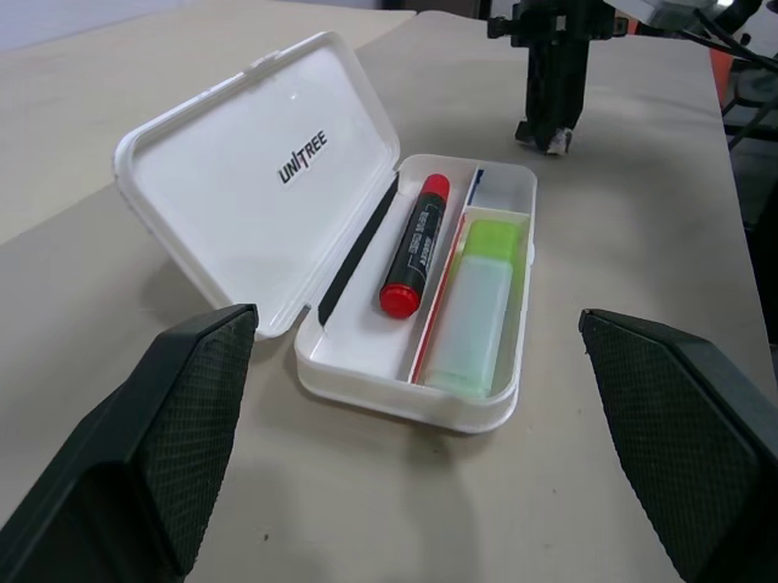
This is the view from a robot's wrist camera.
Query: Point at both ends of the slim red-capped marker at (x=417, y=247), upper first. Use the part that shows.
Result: (x=439, y=174) and (x=395, y=318)
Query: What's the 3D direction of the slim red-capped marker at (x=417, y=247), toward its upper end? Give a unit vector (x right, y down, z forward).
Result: [0.22, -0.64, 0.74]
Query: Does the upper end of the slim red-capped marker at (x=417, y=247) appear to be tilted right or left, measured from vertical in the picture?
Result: right
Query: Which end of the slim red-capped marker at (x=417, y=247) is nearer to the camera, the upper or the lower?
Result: lower
